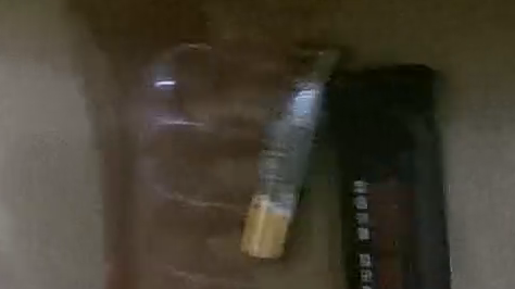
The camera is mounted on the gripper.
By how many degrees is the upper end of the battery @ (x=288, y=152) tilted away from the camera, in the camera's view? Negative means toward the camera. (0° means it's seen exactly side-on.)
-4
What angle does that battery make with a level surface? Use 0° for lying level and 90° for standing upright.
1 deg
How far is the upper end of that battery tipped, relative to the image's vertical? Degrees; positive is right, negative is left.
17
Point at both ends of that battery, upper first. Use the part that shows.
(x=321, y=46) and (x=258, y=259)
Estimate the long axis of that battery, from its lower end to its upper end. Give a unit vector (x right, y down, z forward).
x=0.28, y=-0.96, z=-0.06
